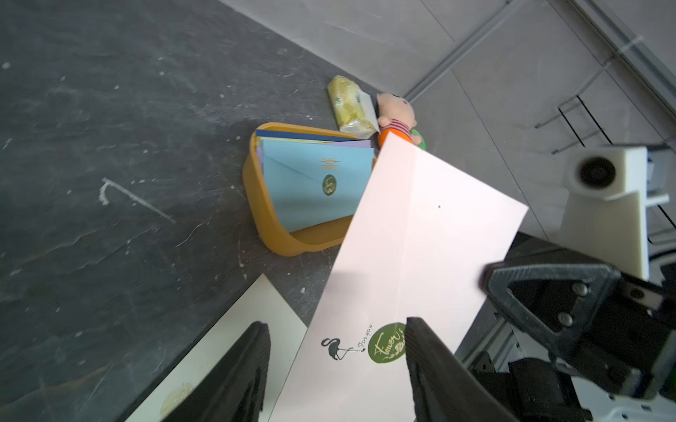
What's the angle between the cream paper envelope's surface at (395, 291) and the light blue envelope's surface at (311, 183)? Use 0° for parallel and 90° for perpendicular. 34 degrees
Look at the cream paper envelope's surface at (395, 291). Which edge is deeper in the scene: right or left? Right
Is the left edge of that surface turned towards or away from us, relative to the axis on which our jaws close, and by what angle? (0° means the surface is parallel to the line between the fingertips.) 11 degrees towards
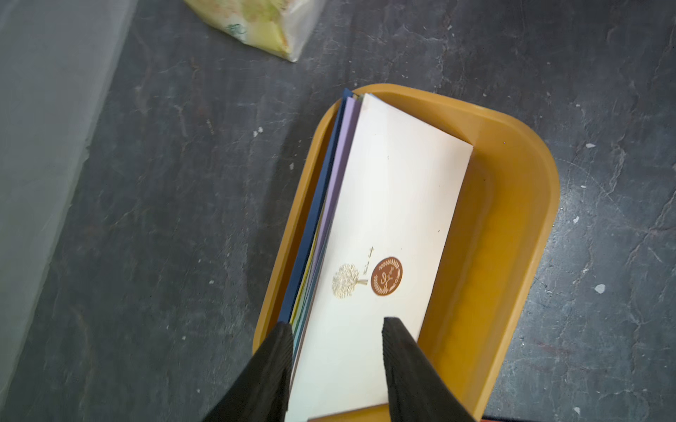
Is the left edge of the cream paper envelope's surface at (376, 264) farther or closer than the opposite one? Closer
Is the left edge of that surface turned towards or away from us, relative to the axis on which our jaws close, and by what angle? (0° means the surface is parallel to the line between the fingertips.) 23 degrees towards
